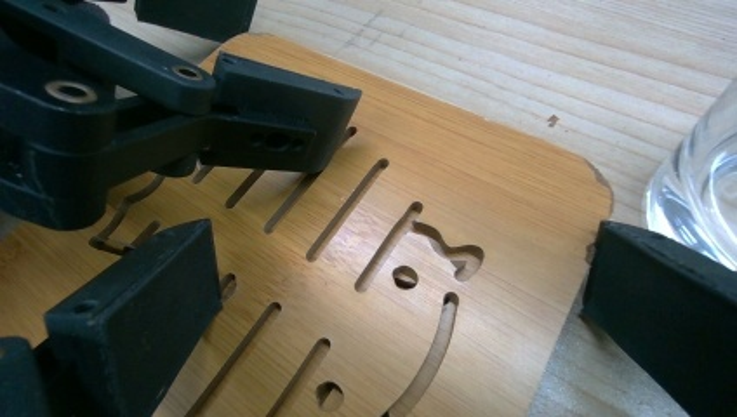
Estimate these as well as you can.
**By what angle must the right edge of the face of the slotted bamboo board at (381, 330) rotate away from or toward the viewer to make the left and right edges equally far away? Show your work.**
Normal (right, down, forward): x=-0.11, y=-0.44, z=-0.89
Result: turn it 5 degrees away from the viewer

